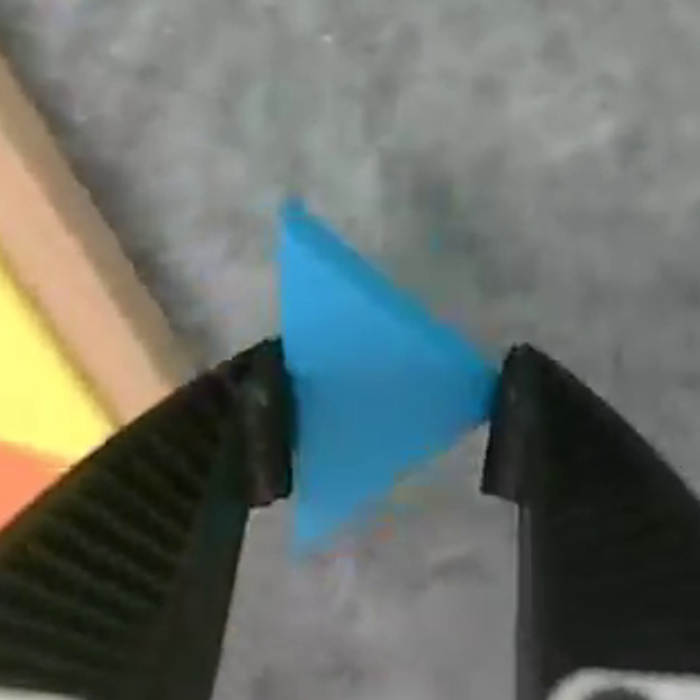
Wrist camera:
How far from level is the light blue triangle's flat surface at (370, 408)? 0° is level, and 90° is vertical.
4 deg

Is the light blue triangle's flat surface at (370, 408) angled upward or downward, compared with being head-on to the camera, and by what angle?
Downward by 34 deg

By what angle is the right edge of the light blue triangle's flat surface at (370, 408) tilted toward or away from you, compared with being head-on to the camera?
Toward me by 4 deg

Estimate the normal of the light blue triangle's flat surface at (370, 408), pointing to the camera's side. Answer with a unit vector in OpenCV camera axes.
(-0.07, 0.51, -0.86)

